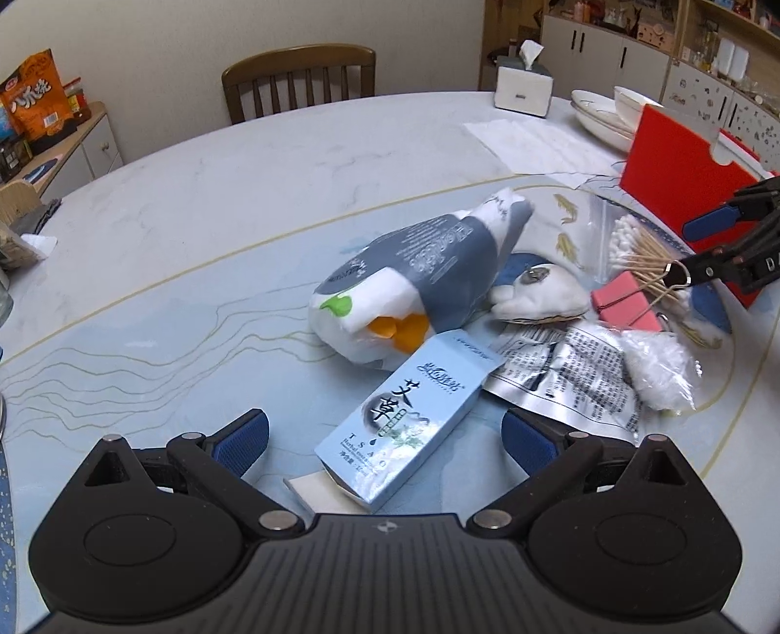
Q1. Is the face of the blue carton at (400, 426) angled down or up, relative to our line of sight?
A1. up

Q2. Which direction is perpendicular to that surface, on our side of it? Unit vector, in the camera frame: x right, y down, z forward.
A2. [0.00, -0.61, -0.79]

